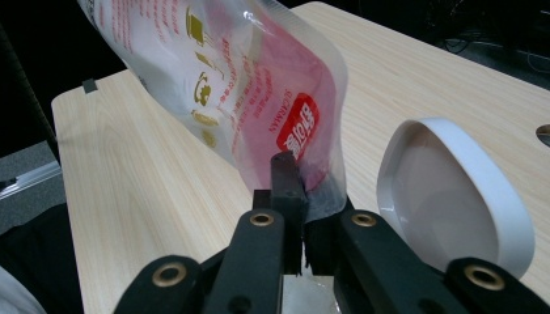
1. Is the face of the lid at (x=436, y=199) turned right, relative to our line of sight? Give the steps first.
Normal (right, down, forward): [-0.99, 0.13, -0.09]
Result: no
